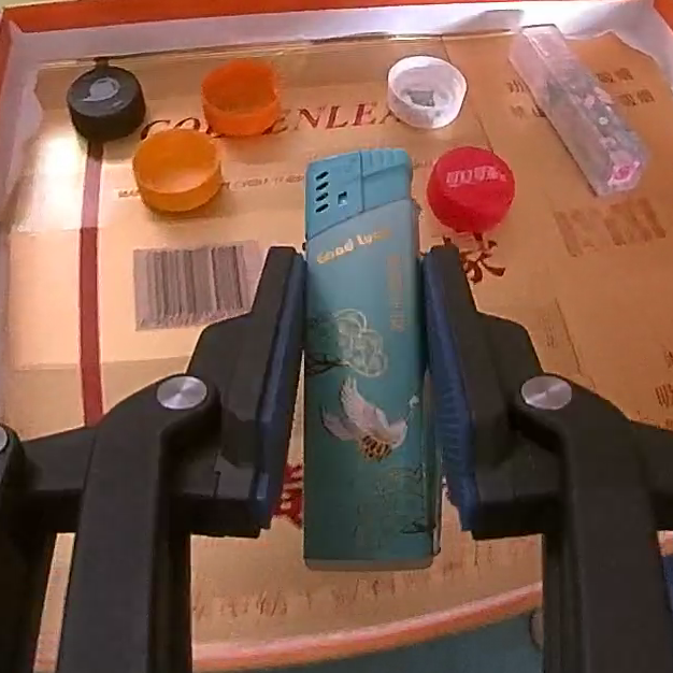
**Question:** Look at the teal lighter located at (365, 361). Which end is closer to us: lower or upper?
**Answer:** the lower end

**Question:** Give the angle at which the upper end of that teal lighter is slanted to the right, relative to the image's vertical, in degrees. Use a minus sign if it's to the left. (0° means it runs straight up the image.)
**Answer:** -5

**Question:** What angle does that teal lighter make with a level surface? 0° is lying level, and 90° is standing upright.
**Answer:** 8°

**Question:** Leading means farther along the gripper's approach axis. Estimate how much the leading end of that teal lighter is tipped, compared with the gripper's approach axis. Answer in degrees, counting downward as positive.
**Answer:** -38

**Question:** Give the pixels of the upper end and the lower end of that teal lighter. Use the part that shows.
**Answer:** (349, 150) and (383, 569)

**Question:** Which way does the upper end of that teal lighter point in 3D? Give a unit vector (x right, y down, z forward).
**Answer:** [-0.06, -0.96, 0.27]

